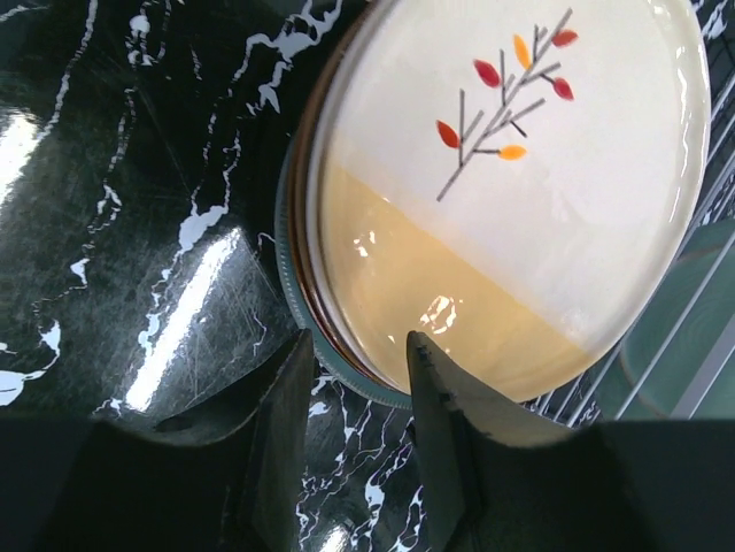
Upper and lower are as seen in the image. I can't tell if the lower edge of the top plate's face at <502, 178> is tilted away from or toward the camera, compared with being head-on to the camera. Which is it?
away
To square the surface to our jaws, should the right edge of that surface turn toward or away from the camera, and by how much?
turn it toward the camera by 23°
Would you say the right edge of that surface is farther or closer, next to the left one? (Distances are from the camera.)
farther
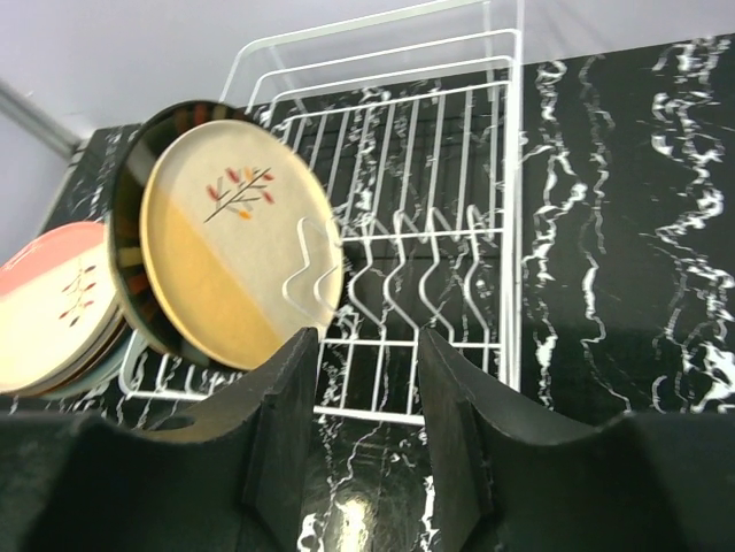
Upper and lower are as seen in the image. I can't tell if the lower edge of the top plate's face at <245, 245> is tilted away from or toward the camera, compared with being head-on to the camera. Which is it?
toward
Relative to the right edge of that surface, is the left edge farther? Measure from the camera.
no
